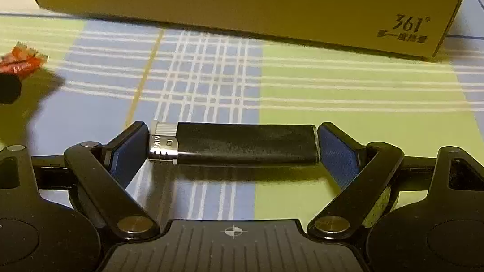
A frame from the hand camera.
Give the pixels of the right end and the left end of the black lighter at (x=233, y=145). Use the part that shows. (x=318, y=145) and (x=149, y=141)
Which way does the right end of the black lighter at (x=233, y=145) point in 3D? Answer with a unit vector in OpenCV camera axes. (1.00, 0.02, 0.03)
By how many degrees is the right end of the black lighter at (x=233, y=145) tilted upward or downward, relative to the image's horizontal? downward by 1 degree
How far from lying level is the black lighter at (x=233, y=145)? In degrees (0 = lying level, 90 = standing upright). 2 degrees
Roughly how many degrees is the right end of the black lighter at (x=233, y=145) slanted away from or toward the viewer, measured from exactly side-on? 0 degrees
